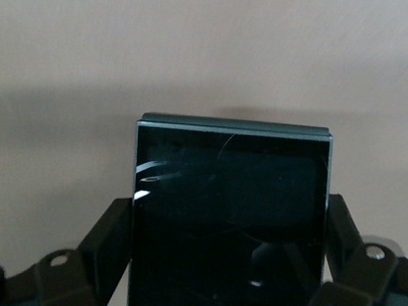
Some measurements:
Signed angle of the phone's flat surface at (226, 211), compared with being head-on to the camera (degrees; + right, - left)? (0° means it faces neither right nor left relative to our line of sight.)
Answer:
-7
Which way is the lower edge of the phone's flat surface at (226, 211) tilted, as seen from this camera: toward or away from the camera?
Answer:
Away.
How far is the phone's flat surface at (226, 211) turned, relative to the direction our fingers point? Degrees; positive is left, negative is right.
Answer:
3
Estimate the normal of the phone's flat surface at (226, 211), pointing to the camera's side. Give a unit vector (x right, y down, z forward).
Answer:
[-0.17, 0.21, -0.96]
